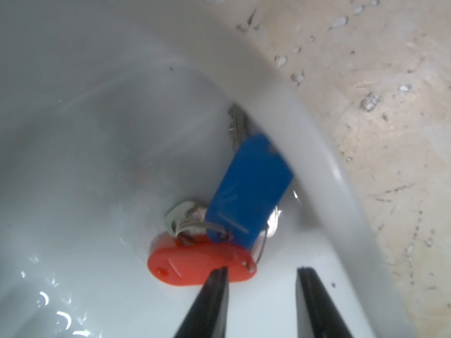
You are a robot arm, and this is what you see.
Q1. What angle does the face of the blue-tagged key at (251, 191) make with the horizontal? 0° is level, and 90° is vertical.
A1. 8 degrees

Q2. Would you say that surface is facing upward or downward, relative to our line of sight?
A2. down

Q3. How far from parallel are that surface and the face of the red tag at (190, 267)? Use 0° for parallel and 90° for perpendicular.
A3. 14 degrees

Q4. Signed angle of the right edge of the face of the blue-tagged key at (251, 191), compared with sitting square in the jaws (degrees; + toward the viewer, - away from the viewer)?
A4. 3

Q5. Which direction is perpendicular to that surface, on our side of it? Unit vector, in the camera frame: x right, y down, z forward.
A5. [-0.21, 0.32, -0.92]

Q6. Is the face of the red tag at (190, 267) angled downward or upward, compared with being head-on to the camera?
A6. down

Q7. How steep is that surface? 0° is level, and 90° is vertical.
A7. 7 degrees

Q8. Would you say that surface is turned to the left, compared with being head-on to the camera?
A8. yes

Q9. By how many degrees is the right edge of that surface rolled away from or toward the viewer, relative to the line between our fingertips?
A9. 8 degrees toward

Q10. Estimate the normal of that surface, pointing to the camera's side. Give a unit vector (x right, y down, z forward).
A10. [-0.28, 0.52, -0.81]

